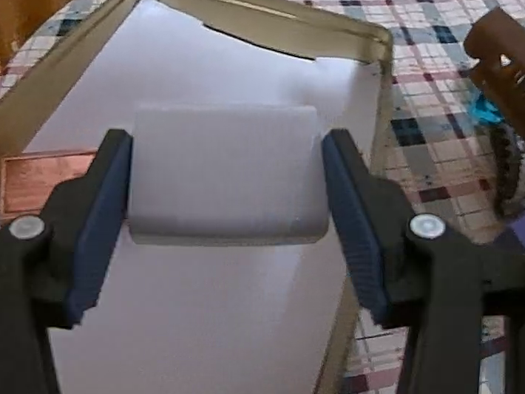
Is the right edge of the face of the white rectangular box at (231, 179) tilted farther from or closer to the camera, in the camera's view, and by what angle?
Farther by 4 degrees.

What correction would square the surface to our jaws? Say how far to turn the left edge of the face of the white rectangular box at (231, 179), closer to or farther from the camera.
Turn it farther from the camera by 3 degrees.

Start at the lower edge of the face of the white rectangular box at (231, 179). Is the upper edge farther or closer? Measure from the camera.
Farther.

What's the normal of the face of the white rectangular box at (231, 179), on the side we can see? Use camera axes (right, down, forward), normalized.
[0.14, -0.25, -0.96]

